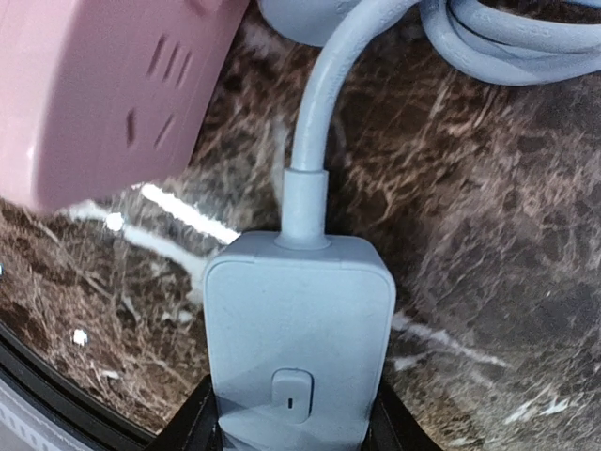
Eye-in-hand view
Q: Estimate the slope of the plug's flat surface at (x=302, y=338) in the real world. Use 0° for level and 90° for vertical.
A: 4°
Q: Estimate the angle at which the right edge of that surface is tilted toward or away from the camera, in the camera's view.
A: 4° toward
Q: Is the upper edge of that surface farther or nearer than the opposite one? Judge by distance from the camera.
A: nearer
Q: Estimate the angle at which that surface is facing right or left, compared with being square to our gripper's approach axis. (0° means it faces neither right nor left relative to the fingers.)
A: 5° left
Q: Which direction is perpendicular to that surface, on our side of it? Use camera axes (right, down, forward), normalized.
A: (-0.07, 0.19, -0.98)
